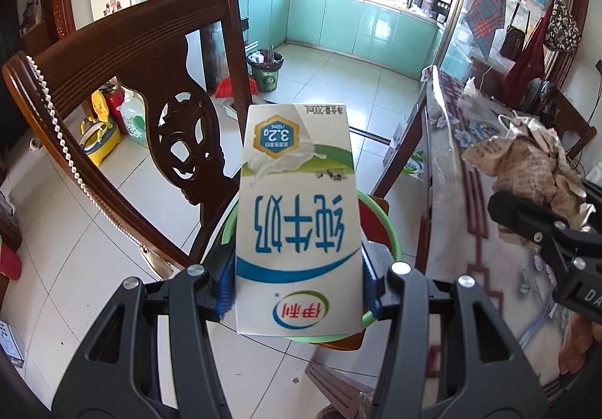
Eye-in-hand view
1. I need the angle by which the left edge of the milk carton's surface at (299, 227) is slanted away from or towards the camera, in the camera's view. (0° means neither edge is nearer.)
0°
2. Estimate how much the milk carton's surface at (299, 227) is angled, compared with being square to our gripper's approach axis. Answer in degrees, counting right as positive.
-1
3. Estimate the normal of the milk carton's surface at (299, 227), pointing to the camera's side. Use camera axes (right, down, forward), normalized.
x=0.00, y=-0.21, z=-0.98
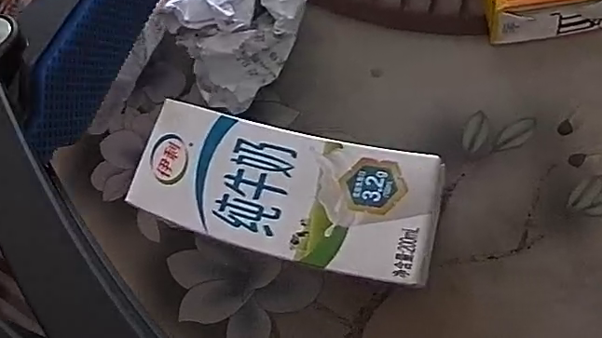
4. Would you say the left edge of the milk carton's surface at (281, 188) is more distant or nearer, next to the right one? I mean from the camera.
more distant
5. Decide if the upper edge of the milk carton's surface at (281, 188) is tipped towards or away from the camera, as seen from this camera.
away from the camera
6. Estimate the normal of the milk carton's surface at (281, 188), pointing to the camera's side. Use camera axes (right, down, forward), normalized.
x=-0.22, y=-0.25, z=-0.94
